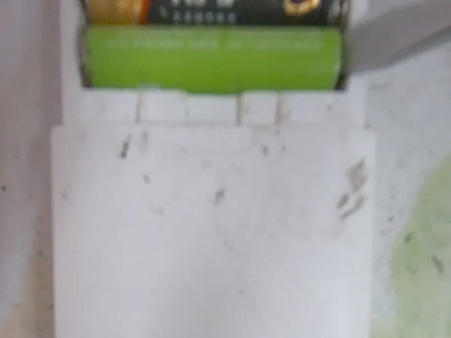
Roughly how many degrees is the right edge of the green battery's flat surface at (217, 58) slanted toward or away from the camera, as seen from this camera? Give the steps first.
Normal (right, down, forward): x=0.03, y=-0.30, z=-0.95
Result: away by 1°
